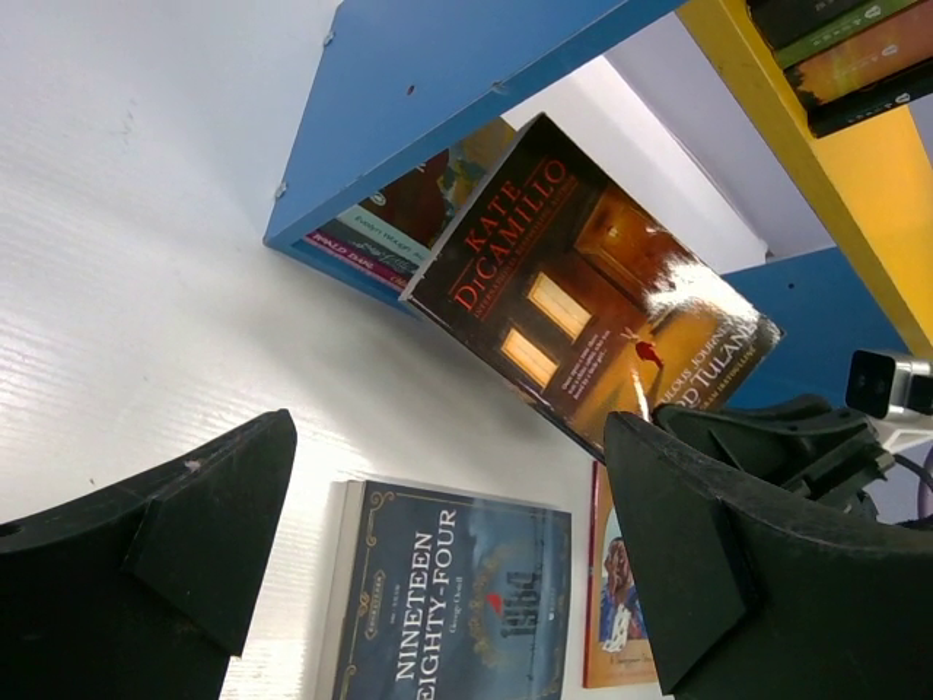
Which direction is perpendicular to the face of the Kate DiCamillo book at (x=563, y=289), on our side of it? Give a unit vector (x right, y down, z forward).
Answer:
x=0.30, y=0.08, z=-0.95
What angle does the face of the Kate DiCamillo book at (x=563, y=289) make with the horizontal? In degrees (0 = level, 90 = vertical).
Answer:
29 degrees
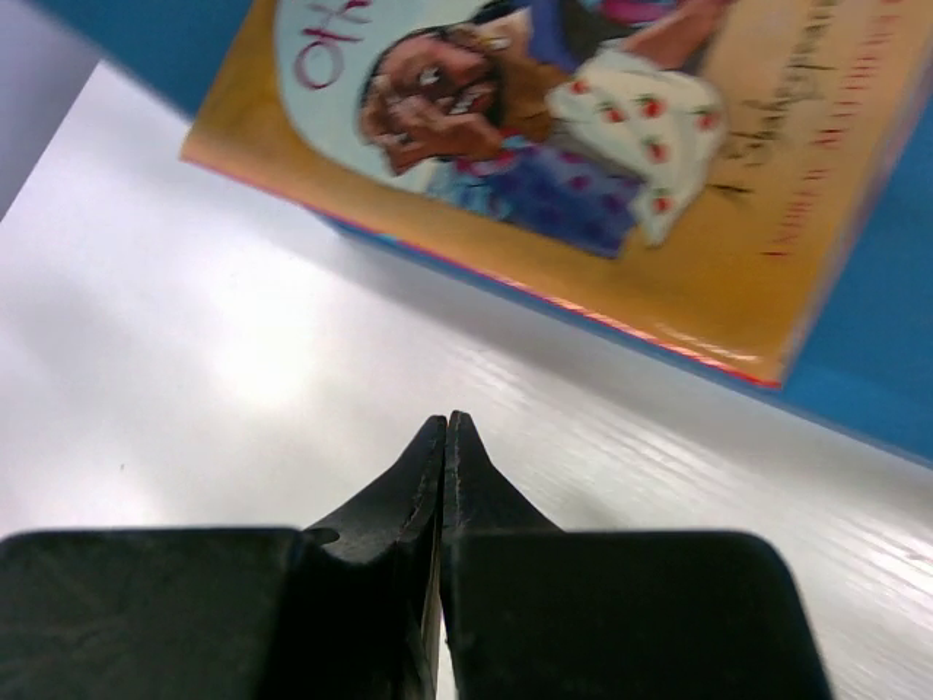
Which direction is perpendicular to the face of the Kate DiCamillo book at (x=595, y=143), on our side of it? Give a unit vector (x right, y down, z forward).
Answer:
x=-0.43, y=-0.21, z=-0.88
